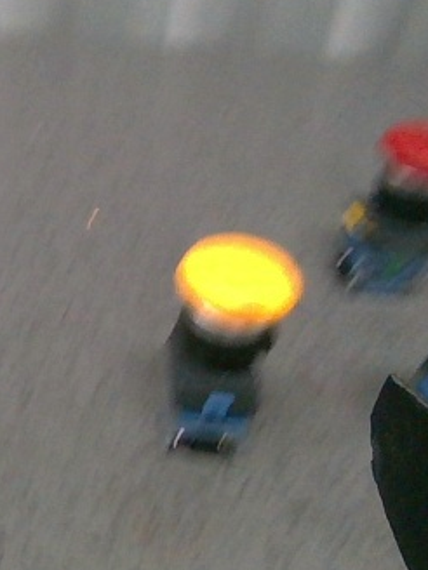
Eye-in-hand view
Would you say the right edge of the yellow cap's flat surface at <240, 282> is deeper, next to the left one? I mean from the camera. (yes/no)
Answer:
Yes
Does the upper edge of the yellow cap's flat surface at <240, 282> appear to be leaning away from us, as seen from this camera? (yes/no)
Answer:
Yes
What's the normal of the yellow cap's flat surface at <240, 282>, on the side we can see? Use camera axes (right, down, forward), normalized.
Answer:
(0.19, -0.74, -0.64)
